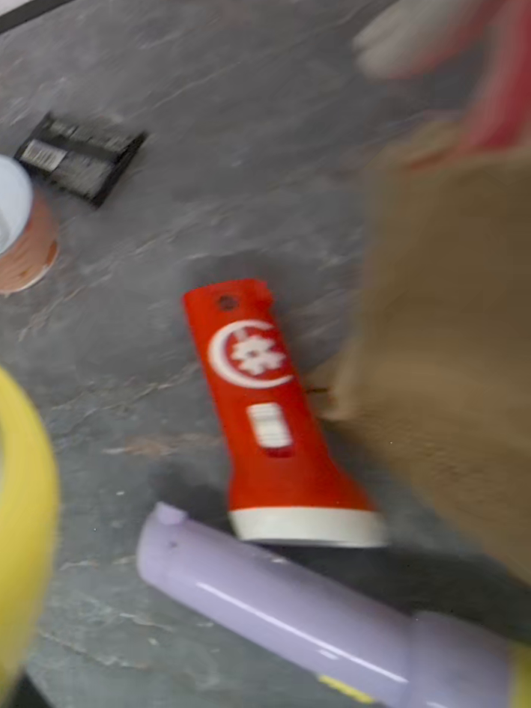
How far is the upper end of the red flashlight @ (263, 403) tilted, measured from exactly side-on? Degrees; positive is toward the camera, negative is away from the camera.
-16
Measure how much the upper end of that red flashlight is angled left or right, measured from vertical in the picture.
left by 21 degrees
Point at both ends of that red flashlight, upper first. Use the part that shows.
(217, 283) and (318, 545)
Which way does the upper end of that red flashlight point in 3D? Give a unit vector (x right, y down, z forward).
(-0.25, -0.91, 0.32)
